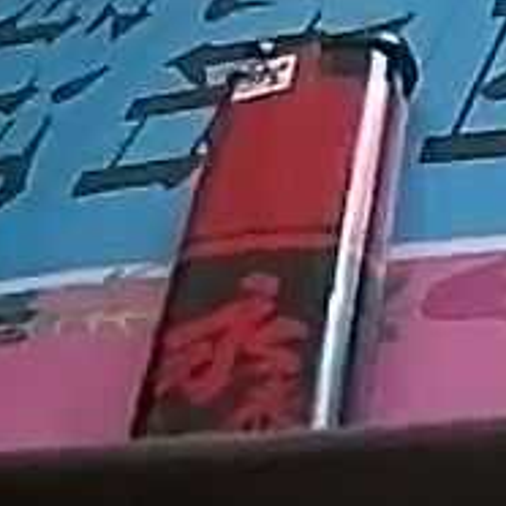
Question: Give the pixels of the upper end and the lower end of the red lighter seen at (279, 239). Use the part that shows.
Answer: (337, 20) and (228, 461)

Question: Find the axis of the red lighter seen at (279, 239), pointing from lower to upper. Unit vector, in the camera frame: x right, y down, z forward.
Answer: [0.15, -0.60, 0.78]

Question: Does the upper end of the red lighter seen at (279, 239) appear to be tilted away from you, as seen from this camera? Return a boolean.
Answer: true

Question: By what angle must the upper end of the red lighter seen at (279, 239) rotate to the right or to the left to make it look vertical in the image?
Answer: turn it to the left by 14°

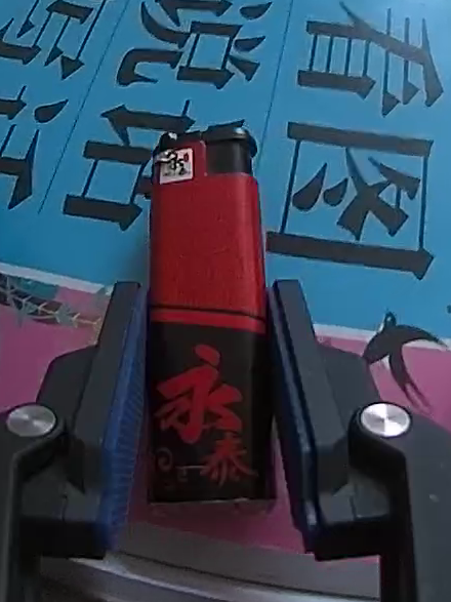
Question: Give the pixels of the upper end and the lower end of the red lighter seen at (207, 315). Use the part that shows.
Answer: (205, 124) and (209, 505)

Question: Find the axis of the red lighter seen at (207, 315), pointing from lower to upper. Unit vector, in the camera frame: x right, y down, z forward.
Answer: [-0.02, -0.92, 0.38]

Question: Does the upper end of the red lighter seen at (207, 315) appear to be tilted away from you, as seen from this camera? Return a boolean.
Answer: true

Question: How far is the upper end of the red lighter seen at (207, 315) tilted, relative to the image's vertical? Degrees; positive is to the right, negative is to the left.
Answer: -1

